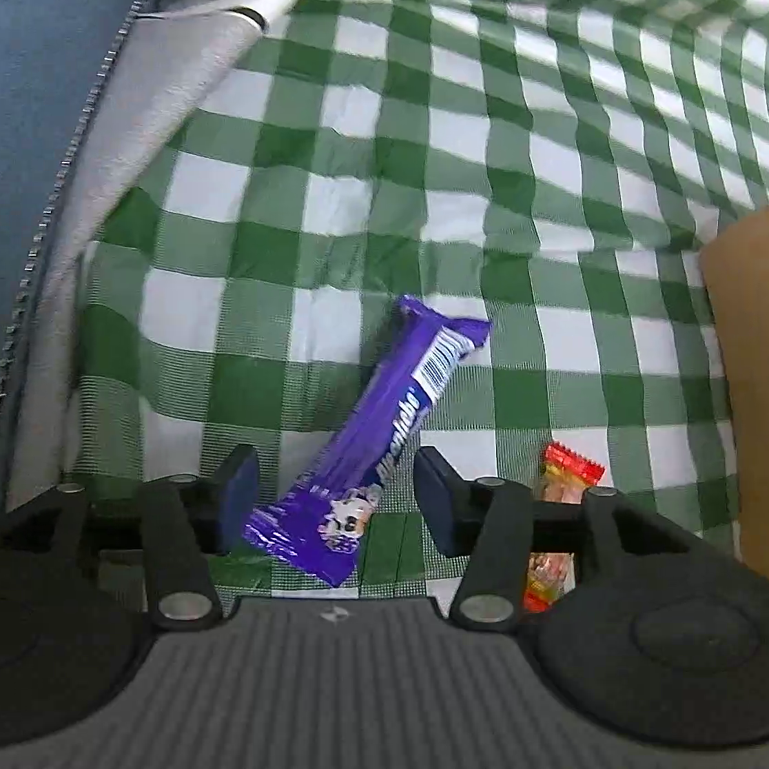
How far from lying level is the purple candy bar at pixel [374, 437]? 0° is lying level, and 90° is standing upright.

2 degrees

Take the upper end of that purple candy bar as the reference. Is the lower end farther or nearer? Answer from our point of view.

nearer

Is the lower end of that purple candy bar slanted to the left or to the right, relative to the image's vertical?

left

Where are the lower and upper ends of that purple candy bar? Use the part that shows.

[288, 570] and [456, 300]

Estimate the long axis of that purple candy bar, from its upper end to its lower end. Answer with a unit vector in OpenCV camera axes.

[-0.50, 0.79, -0.36]

